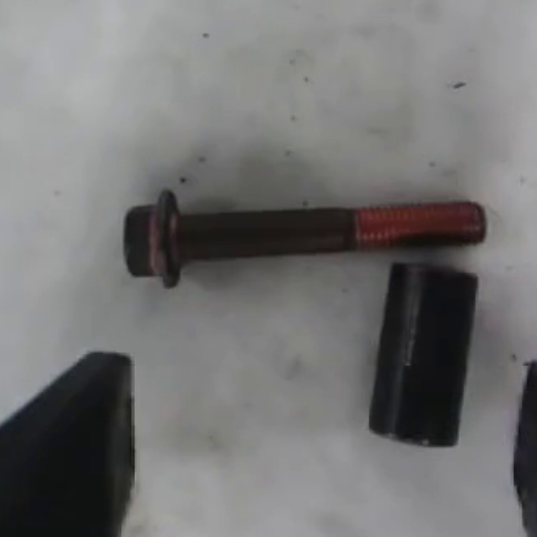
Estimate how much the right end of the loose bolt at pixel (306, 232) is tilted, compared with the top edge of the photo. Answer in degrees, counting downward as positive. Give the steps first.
Ends: right (486, 221); left (124, 244)
Result: -4
